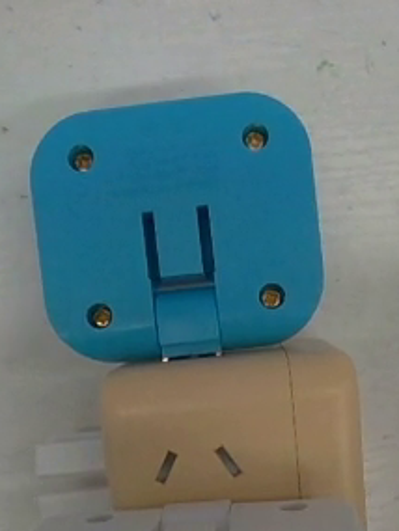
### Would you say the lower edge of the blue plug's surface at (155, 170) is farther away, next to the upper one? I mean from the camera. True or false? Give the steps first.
Normal (right, down, forward): x=0.00, y=-0.14, z=-0.99
Result: false

